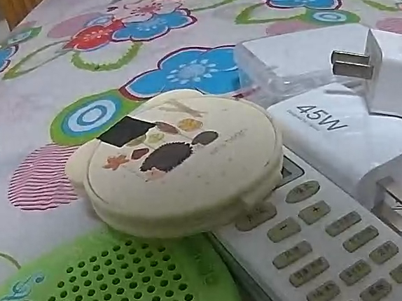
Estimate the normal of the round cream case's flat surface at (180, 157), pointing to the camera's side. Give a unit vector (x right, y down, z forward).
(-0.17, -0.79, -0.59)
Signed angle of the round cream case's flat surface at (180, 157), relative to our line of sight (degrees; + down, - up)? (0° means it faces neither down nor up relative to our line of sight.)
-53
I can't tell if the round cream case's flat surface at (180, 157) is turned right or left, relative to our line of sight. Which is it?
Left.
